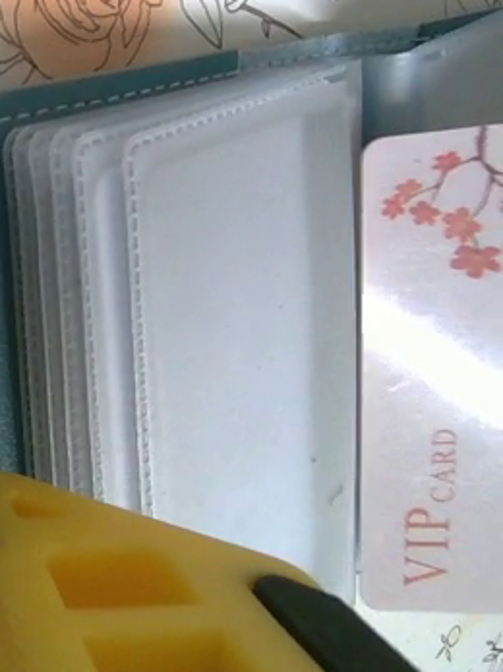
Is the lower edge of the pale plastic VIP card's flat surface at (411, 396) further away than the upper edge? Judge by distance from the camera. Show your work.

Normal (right, down, forward): [0.29, 0.44, -0.85]
Result: yep

